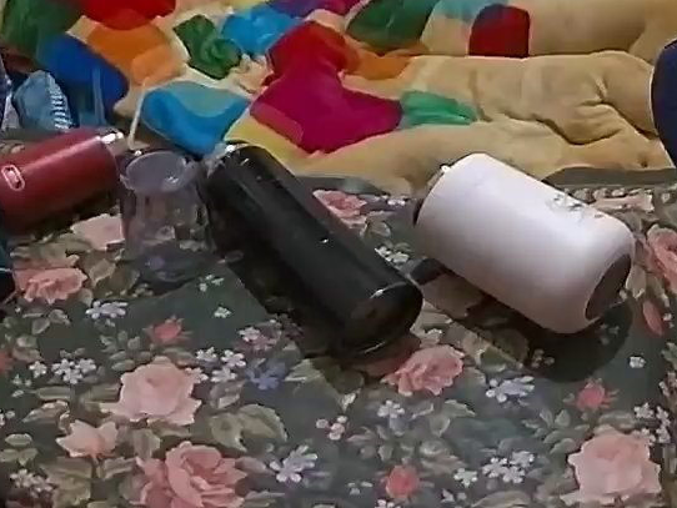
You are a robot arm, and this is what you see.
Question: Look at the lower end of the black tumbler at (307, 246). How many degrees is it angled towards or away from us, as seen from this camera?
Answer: 40 degrees towards us

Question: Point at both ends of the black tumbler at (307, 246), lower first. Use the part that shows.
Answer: (397, 338) and (220, 150)

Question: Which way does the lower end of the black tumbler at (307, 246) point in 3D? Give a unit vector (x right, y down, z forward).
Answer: x=0.55, y=0.59, z=-0.59

